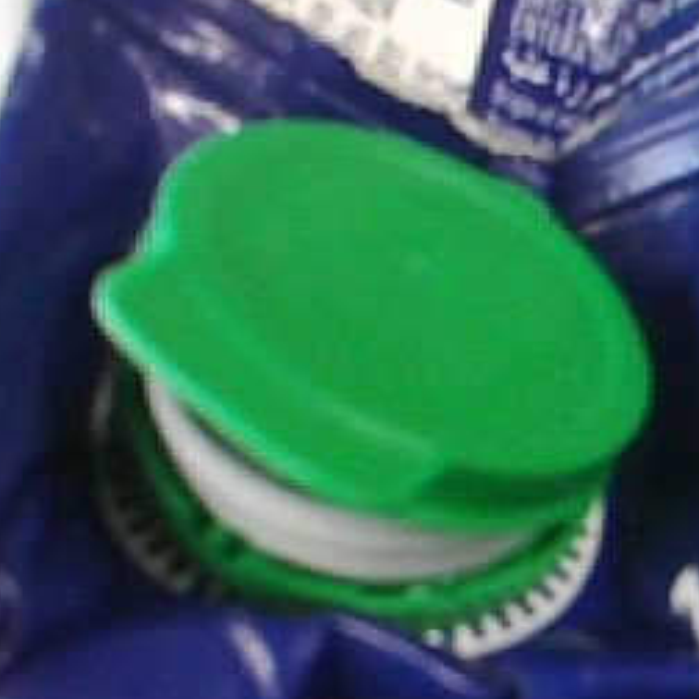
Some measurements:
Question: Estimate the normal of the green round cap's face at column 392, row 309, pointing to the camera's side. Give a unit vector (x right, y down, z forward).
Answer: (0.31, -0.68, -0.67)

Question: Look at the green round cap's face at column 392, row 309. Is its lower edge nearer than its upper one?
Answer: yes

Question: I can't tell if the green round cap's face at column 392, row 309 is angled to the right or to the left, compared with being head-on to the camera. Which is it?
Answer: right

